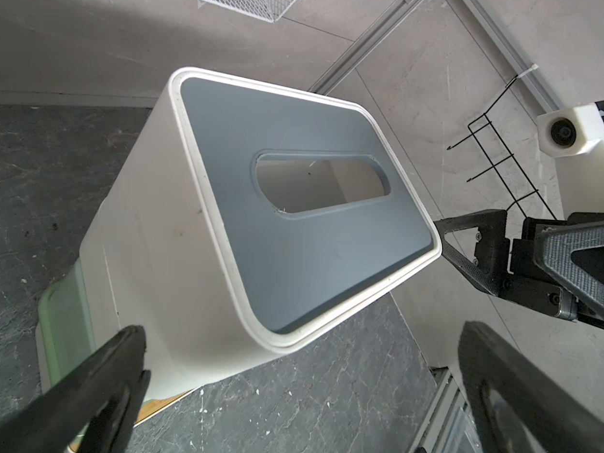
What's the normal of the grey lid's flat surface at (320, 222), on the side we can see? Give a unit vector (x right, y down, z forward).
[0.62, -0.43, -0.65]

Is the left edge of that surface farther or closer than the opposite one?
closer

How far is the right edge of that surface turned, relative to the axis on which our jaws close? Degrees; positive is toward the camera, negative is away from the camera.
-39

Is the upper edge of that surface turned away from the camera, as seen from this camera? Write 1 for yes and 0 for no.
1

